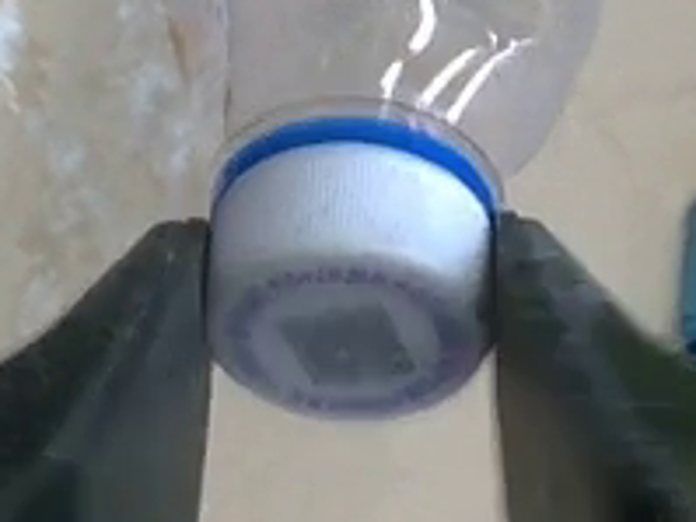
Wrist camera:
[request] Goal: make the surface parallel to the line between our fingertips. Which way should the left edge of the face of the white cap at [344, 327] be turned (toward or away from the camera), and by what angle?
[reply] turn it 5° toward the camera
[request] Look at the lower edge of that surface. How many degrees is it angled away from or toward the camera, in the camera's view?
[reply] 50° away
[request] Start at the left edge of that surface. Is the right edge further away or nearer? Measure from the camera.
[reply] nearer
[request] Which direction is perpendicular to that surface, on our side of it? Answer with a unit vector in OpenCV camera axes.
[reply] (-0.10, 0.73, -0.68)
